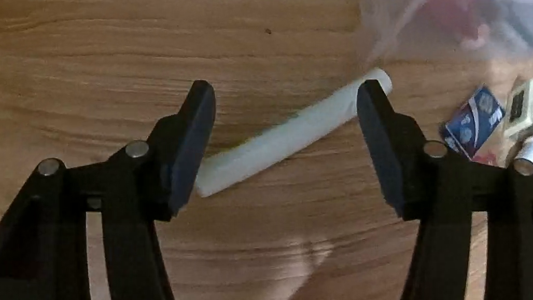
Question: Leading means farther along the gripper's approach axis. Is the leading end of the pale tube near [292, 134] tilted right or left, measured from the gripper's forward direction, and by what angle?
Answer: 57 deg right

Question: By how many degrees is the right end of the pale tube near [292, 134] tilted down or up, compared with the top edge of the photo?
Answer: 32 deg up

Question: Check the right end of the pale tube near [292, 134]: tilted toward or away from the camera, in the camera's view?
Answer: away

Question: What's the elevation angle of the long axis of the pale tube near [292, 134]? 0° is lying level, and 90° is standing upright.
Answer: 1 deg

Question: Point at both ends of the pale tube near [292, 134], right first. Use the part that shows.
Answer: [385, 71] and [195, 188]

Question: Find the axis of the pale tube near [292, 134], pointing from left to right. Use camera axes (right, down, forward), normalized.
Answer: x=0.83, y=-0.51, z=0.21

